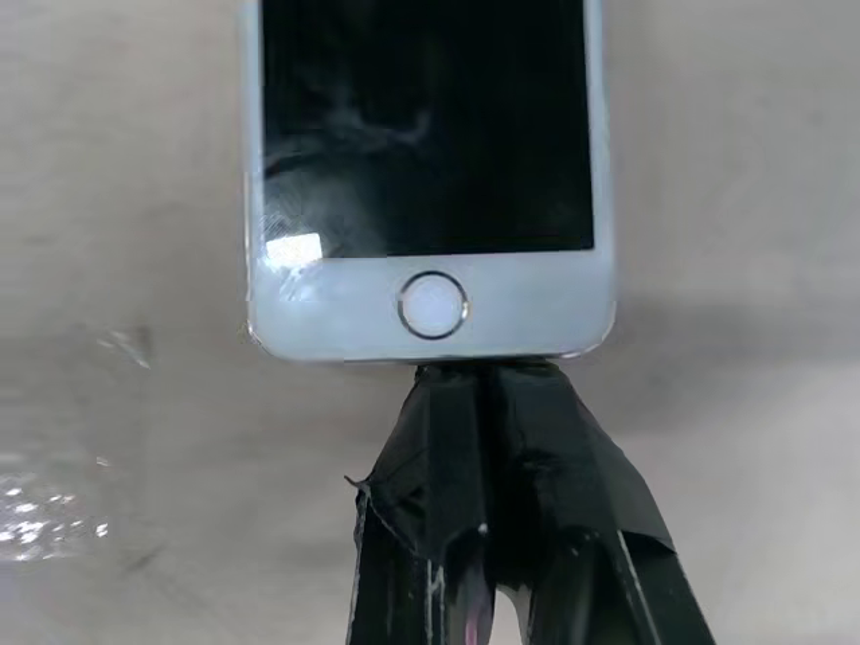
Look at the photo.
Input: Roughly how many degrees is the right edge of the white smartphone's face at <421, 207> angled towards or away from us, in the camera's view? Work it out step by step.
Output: Normal (right, down, forward): x=0.04, y=0.07, z=-1.00
Result: 1° away from us.
